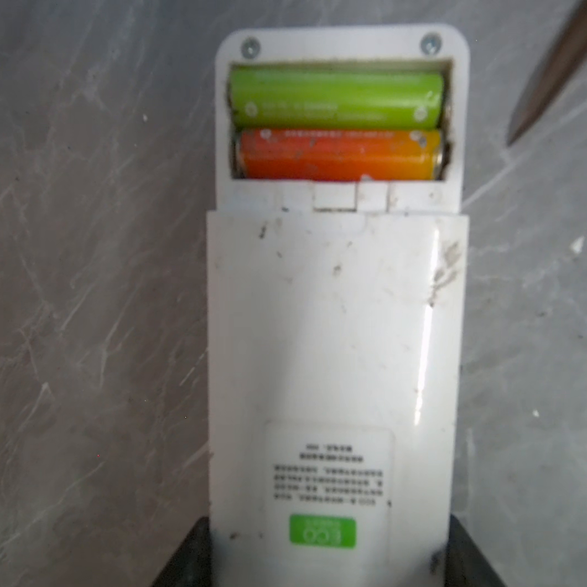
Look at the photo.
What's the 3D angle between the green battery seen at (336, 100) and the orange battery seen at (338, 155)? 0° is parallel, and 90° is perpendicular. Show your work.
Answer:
Ends: left (229, 97); right (443, 103)
Axis, right to left (right, down, forward): (-0.98, -0.05, 0.16)
Other ends: right (443, 154); left (235, 157)
Other axis, left to right: (0.99, 0.01, -0.17)
Result: 3 degrees
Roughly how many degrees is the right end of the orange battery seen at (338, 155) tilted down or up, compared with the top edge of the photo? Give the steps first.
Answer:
Ends: right (443, 154); left (235, 157)
Result: Up by 1 degree
